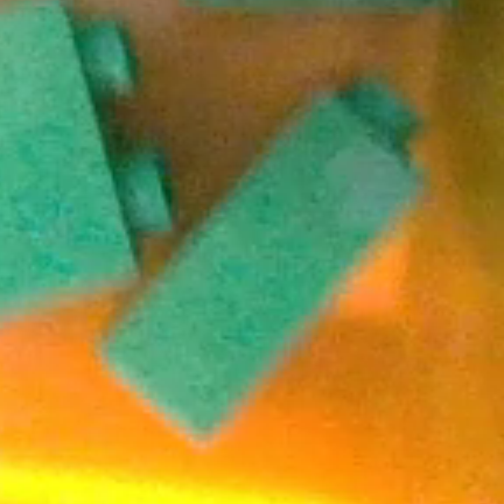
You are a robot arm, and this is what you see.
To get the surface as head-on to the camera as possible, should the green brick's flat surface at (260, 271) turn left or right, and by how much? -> Turn it 2 degrees left.
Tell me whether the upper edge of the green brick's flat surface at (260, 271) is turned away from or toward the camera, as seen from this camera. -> Toward.
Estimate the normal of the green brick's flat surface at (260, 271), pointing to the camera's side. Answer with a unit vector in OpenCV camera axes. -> (0.02, 0.19, -0.98)
